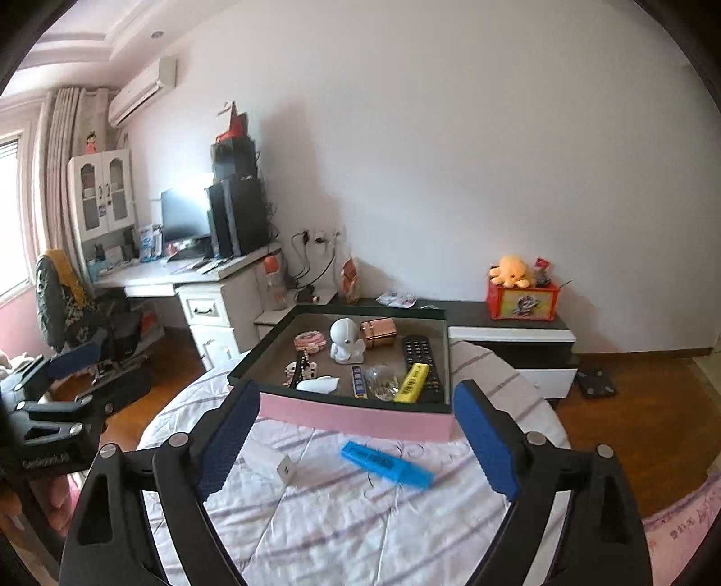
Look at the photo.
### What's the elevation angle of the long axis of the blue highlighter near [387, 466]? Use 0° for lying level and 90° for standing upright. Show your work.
Ends: right [432, 481]; left [343, 447]
Axis, left to right (right, down, forward): (0.83, 0.08, -0.55)
Up: (-0.07, -0.92, -0.38)
Result: 4°

